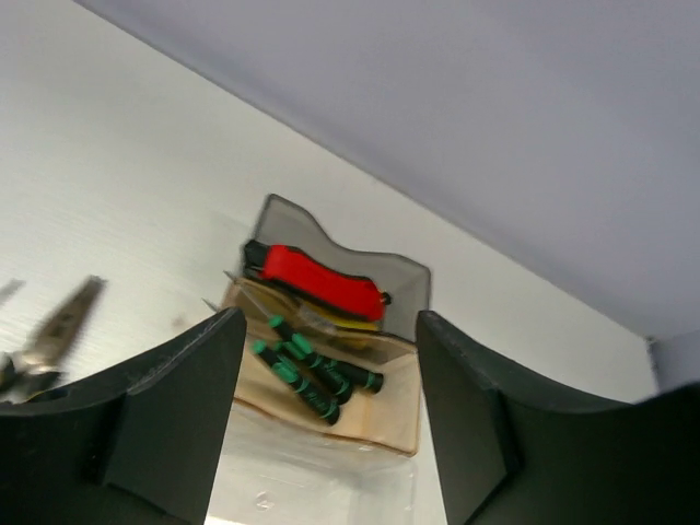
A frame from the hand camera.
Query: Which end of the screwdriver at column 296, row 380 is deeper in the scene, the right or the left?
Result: The right end
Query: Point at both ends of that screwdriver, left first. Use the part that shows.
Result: column 254, row 342 and column 338, row 418
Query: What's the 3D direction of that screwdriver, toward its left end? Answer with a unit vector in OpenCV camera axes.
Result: x=-0.57, y=-0.70, z=-0.44
